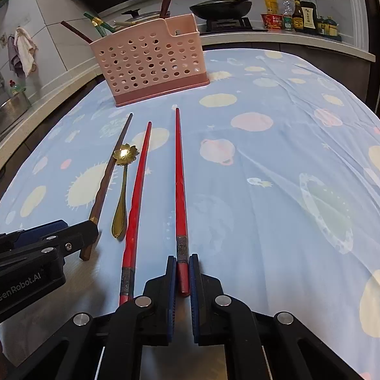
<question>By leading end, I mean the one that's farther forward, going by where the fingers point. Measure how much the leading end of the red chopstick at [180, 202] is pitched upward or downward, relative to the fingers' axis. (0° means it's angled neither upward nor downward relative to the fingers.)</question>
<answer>38° up</answer>
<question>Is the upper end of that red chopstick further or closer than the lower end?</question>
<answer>Further</answer>
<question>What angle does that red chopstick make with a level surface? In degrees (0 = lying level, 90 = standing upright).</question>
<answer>1°</answer>
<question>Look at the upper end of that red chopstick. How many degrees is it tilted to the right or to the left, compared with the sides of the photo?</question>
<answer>2° left</answer>
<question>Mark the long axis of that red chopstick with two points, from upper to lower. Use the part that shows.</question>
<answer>[177, 107] and [184, 297]</answer>
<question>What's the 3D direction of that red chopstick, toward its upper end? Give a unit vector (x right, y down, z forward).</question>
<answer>(-0.06, -0.72, 0.69)</answer>
